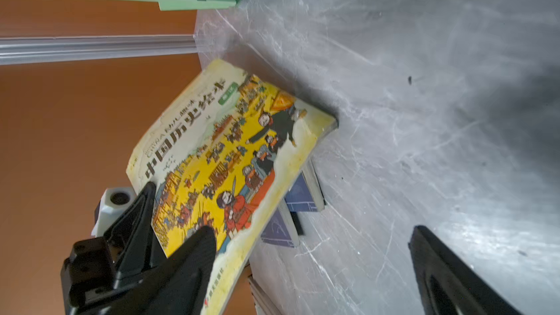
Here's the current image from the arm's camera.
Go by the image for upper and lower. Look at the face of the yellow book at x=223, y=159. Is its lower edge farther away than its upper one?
No.
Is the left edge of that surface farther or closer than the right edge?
Farther.
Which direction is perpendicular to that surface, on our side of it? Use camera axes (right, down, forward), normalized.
[-0.52, -0.28, -0.81]
